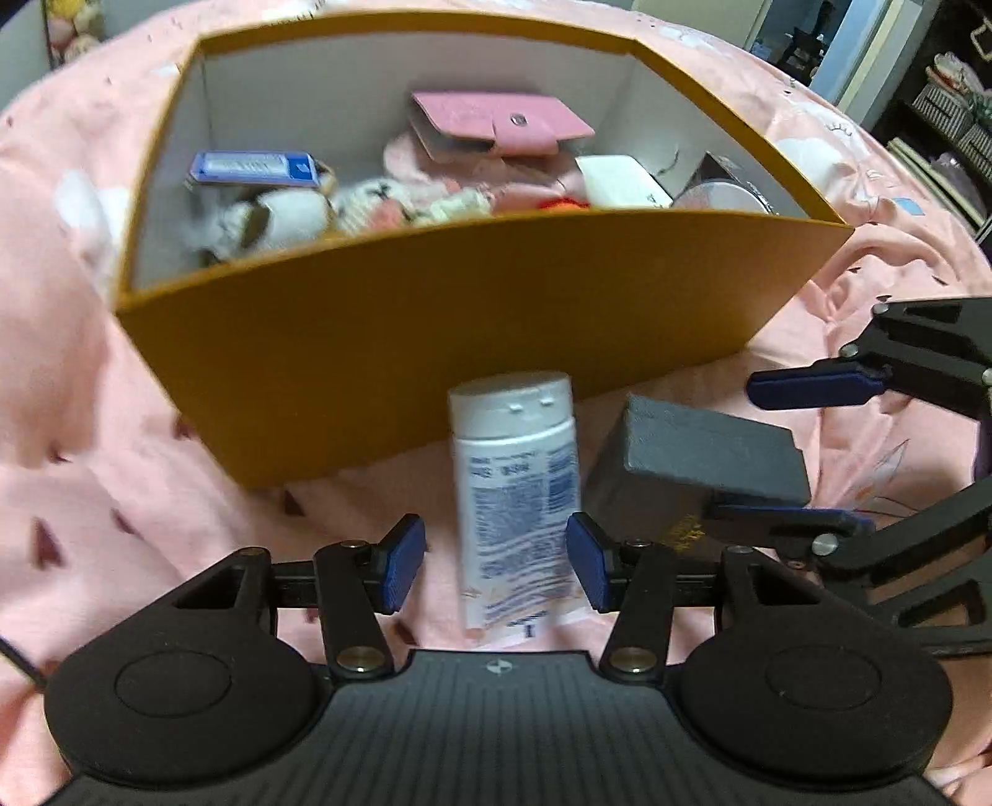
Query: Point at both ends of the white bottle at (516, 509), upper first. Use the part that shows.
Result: (508, 373) and (523, 645)
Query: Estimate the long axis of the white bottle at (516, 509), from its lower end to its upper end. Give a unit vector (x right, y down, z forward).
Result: x=-0.07, y=-0.94, z=-0.34
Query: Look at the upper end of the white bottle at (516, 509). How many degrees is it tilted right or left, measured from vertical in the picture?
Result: 3° left
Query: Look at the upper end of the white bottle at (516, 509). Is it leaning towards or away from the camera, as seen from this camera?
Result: towards
